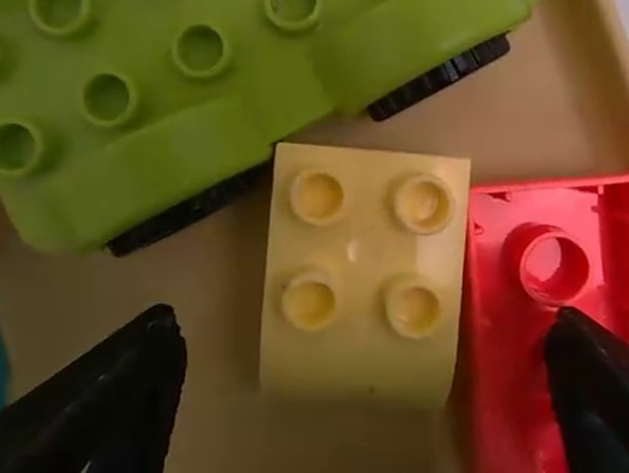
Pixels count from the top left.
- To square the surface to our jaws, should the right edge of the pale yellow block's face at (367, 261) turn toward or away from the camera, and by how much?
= 0°
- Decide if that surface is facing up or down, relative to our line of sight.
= down
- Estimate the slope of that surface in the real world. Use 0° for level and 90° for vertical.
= 4°
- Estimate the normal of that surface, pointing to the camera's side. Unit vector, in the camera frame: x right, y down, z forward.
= [-0.09, 0.16, -0.98]
